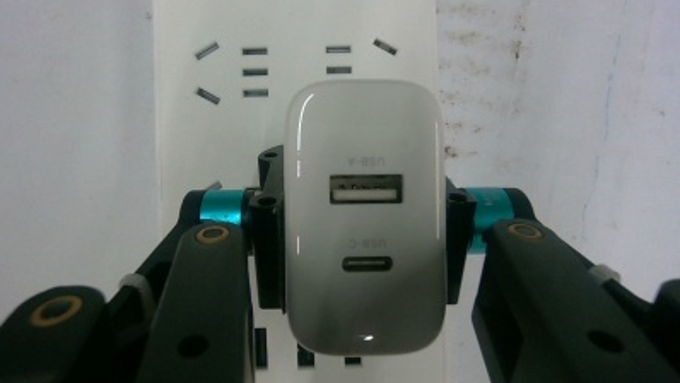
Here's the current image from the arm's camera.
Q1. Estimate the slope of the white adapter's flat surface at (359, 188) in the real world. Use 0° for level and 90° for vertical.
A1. 5°

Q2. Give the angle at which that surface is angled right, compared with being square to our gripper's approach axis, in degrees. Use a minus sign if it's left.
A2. -4

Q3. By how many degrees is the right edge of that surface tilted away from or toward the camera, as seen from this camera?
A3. 3° away from the camera

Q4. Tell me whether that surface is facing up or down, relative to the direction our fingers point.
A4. up

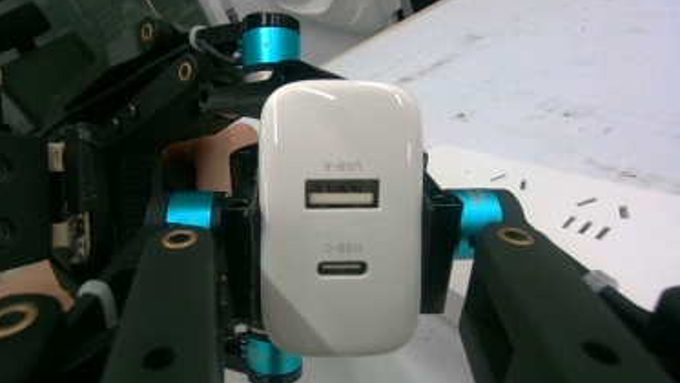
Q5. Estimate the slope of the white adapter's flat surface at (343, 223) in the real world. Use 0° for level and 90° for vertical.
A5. 63°

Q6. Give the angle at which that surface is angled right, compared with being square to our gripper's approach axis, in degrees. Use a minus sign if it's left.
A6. 1

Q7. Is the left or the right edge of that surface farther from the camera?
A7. the right edge

